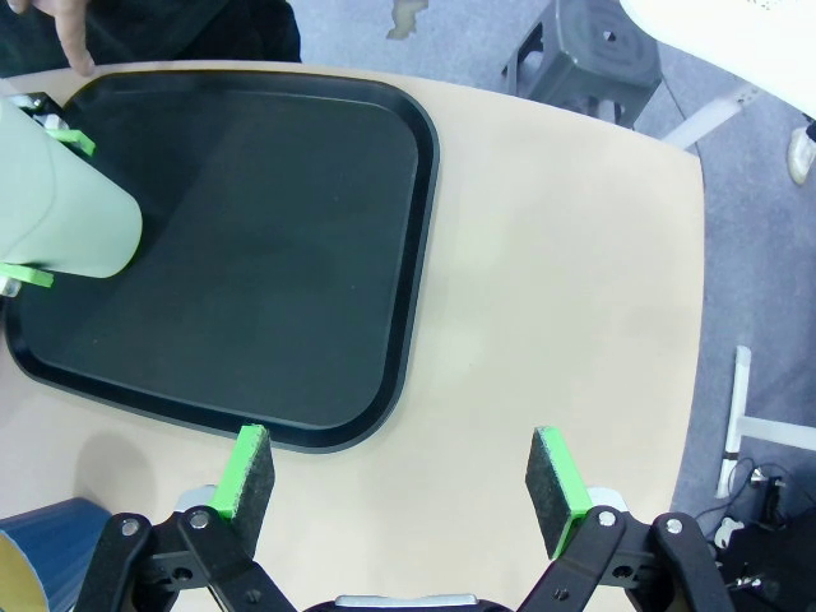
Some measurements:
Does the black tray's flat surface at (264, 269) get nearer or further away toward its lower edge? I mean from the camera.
Nearer.
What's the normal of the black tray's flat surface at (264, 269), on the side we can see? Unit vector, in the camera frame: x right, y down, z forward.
x=0.05, y=-0.08, z=-1.00
